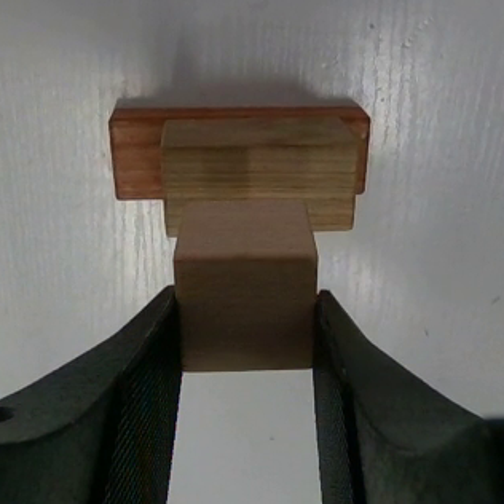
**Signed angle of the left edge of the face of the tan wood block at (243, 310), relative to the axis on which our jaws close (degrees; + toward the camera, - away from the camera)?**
3

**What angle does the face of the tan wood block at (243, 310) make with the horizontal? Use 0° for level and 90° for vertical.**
4 degrees

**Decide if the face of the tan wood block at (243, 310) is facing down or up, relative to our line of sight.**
down

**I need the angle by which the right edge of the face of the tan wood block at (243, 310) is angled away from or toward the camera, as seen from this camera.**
toward by 1 degree

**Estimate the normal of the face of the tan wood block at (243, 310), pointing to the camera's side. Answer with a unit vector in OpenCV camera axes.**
x=0.00, y=0.48, z=-0.88

